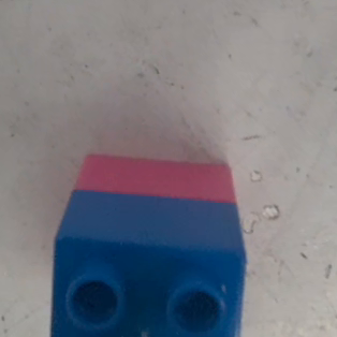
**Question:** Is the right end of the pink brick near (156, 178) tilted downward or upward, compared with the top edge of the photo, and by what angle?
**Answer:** 5 degrees down.

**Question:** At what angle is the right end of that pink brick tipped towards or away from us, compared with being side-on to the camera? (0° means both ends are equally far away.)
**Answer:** 3 degrees away.

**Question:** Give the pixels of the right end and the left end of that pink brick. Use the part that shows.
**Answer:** (236, 186) and (77, 171)

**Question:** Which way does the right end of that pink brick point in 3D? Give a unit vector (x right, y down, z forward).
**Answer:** (0.99, 0.08, 0.07)

